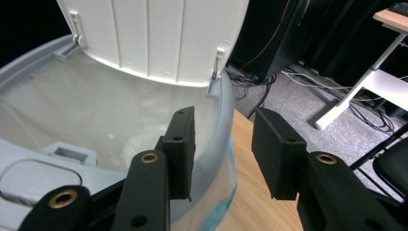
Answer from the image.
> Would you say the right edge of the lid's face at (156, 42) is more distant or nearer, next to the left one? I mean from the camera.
nearer
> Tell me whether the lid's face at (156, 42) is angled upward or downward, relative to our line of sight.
downward
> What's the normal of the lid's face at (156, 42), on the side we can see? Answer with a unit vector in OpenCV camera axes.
x=-0.21, y=0.69, z=-0.69
